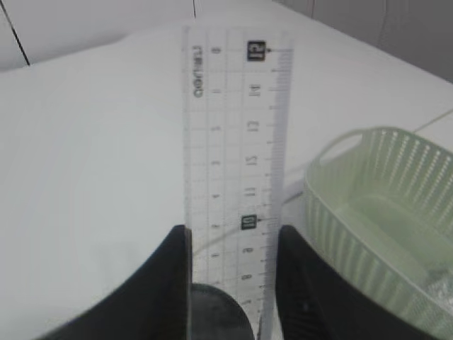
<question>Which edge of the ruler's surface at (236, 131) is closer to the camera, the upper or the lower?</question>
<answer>upper</answer>
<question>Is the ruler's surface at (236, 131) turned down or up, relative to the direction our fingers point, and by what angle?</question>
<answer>8° up</answer>
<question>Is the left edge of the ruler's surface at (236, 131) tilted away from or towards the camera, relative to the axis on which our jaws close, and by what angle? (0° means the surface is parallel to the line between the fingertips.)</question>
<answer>3° towards</answer>
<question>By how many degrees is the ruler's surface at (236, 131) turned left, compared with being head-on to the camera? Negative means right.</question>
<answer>-5</answer>
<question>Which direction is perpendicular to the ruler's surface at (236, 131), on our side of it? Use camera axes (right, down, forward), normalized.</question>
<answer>x=0.05, y=0.25, z=-0.97</answer>
